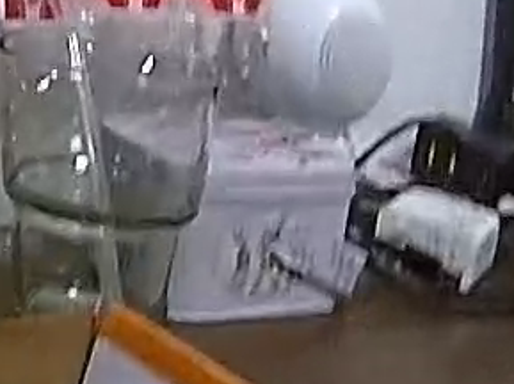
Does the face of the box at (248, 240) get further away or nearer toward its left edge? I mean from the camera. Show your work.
Normal (right, down, forward): [0.60, 0.21, -0.77]
Result: Nearer
